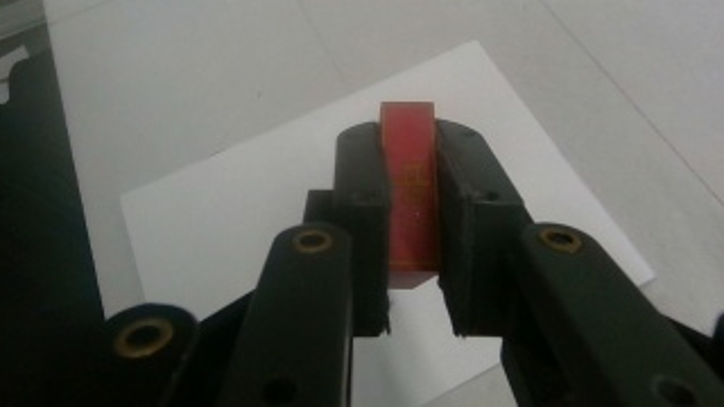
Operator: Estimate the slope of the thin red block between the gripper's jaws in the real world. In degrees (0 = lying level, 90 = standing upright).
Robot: 2 degrees
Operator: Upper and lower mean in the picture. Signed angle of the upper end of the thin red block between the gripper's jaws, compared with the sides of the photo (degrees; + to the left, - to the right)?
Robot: 2
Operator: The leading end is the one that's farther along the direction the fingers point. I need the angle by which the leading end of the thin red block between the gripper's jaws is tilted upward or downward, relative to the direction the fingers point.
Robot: up by 46 degrees
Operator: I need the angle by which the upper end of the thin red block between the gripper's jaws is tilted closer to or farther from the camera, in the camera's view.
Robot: farther by 20 degrees
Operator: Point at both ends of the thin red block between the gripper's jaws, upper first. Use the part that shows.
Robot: (x=410, y=101) and (x=416, y=286)
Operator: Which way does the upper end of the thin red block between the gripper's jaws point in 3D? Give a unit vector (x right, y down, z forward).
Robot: (0.01, -0.95, 0.30)
